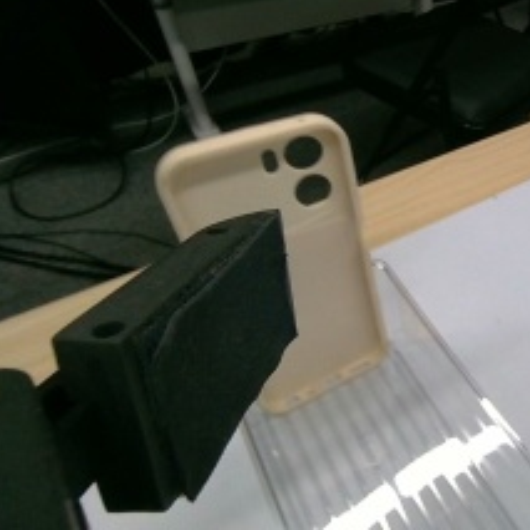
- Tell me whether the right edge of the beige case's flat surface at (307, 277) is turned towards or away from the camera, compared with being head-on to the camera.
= Away from the camera
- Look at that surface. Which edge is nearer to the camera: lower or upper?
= The upper edge
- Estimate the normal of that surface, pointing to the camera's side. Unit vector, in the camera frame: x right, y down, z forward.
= (0.22, 0.54, -0.81)
